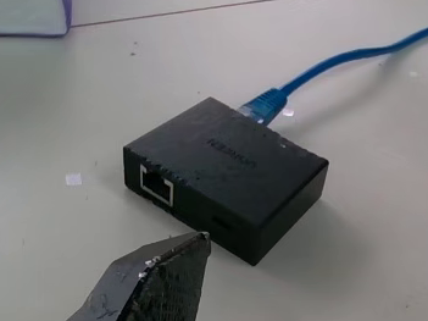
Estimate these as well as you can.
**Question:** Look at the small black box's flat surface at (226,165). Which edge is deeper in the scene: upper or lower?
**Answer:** the upper edge

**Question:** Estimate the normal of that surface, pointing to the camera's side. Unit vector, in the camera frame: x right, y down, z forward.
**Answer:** (0.07, -0.76, -0.64)

